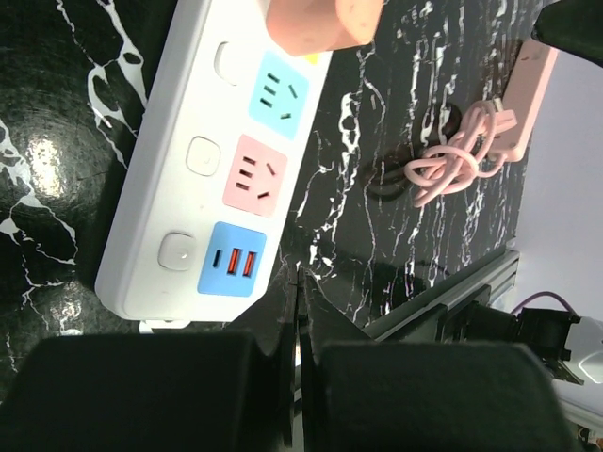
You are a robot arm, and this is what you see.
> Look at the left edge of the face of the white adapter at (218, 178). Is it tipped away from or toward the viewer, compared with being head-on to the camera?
Toward.
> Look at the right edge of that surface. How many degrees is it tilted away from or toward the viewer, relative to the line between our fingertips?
Away by 46 deg.
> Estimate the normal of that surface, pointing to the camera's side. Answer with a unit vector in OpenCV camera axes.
[0.72, 0.17, -0.67]
